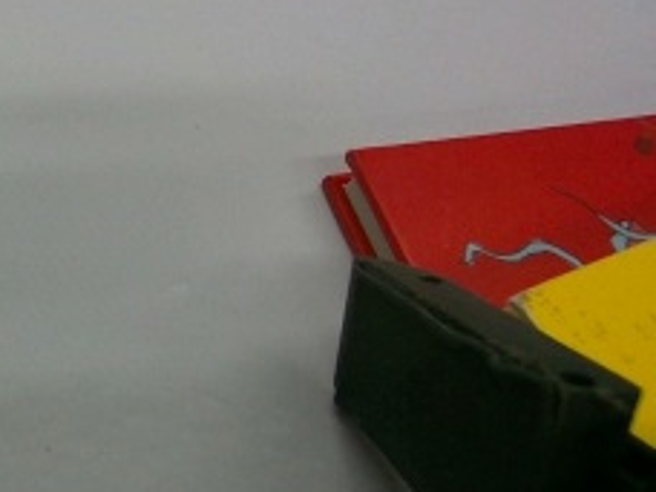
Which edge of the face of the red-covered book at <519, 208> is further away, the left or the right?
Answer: the right edge
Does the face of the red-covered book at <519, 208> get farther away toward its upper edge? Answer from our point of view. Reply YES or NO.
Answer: YES
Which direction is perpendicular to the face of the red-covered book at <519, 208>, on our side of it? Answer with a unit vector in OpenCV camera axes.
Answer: x=0.38, y=-0.50, z=-0.78
